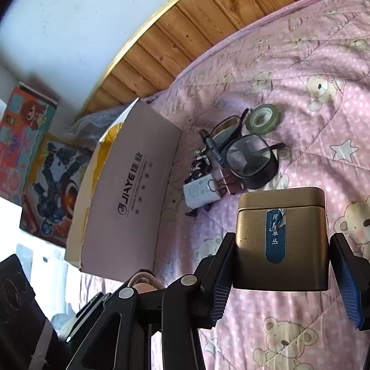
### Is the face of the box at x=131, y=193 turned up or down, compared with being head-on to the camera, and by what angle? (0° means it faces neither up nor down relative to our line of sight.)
11 degrees up

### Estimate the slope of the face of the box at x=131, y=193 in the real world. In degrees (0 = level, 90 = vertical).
89 degrees

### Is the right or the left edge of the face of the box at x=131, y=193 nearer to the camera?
left

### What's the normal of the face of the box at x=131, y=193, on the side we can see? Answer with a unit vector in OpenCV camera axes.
x=0.65, y=-0.20, z=-0.73

